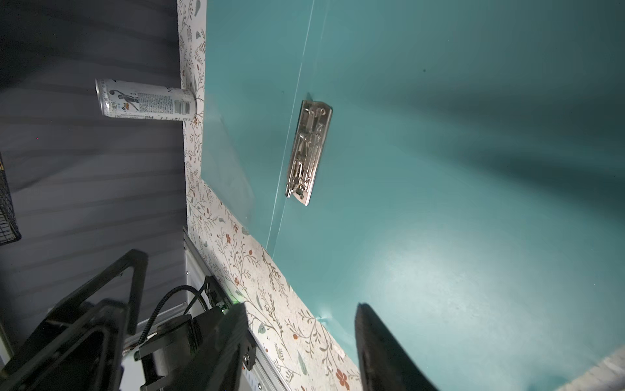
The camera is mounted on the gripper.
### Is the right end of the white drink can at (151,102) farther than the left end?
yes

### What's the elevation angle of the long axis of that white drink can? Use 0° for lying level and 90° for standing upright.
88°

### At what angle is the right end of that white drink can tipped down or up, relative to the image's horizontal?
down by 6°

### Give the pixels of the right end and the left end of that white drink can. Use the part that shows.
(196,107) and (97,96)

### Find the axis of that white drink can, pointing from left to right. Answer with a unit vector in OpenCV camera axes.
x=0.69, y=-0.14, z=0.71

